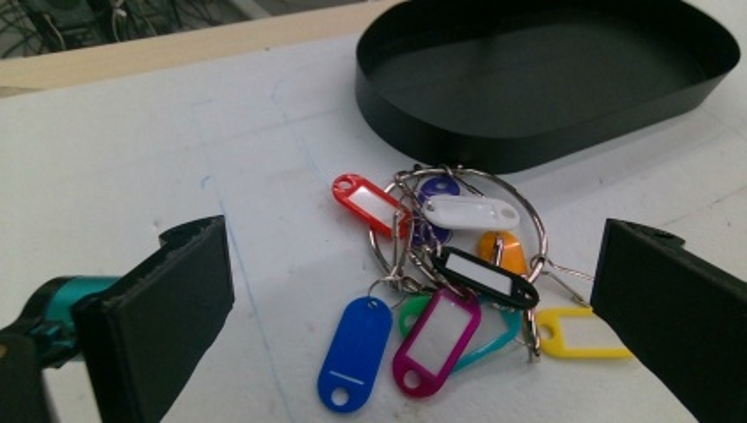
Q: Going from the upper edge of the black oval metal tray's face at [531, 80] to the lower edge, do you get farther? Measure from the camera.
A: No.
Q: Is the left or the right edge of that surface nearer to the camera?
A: Left.
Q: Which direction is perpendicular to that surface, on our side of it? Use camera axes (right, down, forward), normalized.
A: [0.07, -0.58, -0.81]
